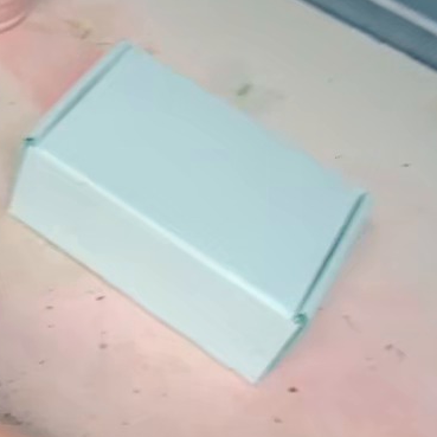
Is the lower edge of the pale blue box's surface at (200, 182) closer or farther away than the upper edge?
Closer
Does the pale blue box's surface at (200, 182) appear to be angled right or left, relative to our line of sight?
Right
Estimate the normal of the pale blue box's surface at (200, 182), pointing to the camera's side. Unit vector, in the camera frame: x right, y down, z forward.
(0.38, -0.66, -0.65)
